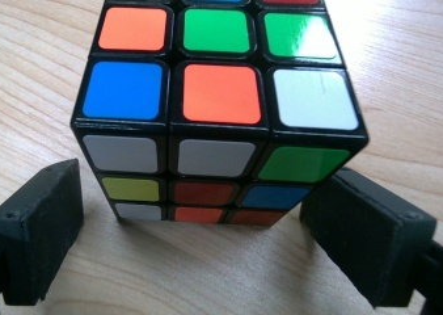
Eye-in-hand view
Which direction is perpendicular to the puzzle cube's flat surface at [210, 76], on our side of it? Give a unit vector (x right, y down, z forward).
(0.16, -0.45, -0.88)
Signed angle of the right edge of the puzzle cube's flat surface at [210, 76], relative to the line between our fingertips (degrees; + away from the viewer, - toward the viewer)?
-1
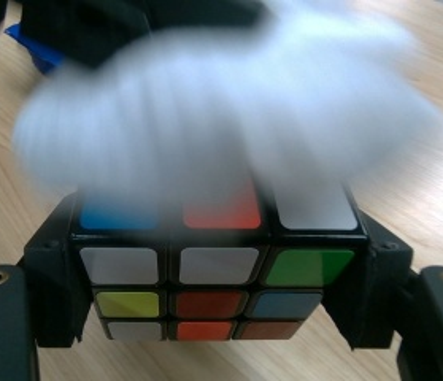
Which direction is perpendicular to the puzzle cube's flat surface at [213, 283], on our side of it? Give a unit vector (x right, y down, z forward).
(0.11, 0.69, -0.71)
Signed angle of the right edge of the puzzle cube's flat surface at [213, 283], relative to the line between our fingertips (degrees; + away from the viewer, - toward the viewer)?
0
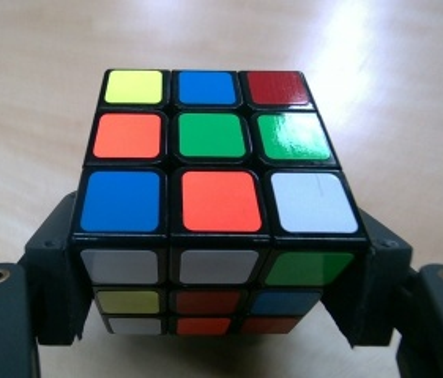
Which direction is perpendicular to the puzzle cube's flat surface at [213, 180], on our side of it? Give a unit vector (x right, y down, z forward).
(0.13, -0.61, -0.79)
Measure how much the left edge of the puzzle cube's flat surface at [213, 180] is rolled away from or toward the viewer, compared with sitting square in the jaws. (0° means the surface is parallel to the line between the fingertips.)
0°
